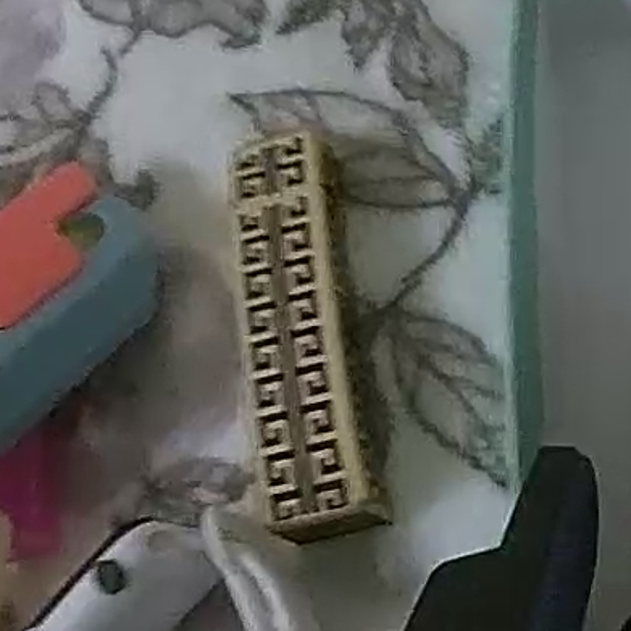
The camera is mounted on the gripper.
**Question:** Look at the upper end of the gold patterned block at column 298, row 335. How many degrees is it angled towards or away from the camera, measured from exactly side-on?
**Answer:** away from the camera by 26°

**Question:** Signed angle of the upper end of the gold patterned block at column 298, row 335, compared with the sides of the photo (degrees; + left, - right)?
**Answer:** 7

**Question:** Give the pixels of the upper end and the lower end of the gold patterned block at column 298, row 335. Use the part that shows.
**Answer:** column 281, row 130 and column 329, row 539

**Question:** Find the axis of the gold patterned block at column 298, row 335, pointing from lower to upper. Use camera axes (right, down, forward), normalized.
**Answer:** x=-0.11, y=-0.89, z=0.43

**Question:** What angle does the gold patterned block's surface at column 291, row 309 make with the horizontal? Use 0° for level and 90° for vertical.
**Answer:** 2°

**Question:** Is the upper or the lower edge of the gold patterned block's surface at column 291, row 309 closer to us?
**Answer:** the lower edge

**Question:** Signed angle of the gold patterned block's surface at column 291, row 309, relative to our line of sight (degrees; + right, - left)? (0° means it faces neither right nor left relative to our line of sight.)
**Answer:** -26

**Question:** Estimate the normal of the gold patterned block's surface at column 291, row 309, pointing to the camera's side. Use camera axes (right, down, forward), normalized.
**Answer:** x=-0.38, y=-0.37, z=-0.85

